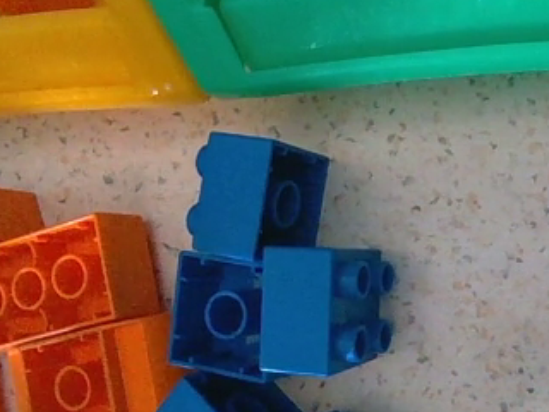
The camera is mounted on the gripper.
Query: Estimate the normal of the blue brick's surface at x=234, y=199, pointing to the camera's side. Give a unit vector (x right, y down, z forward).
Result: (-0.53, -0.08, -0.84)
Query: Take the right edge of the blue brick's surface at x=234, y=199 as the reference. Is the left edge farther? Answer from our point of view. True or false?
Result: True
